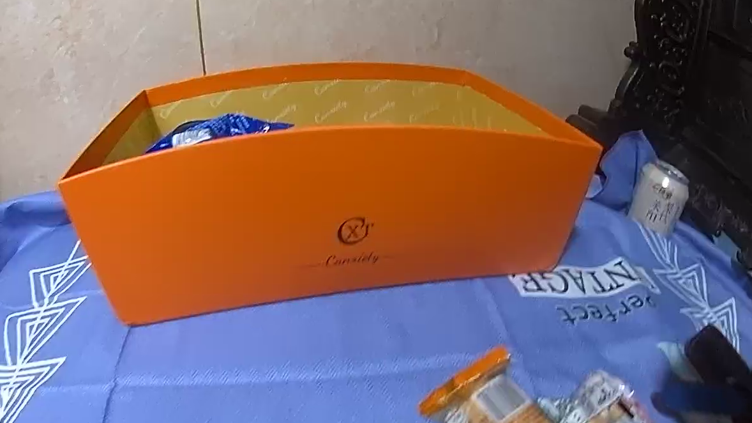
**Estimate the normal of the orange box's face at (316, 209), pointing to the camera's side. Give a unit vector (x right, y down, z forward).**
[0.26, 0.53, -0.81]

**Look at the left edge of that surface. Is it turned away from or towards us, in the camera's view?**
towards us

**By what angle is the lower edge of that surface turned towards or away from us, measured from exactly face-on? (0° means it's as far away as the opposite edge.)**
away from us by 32°

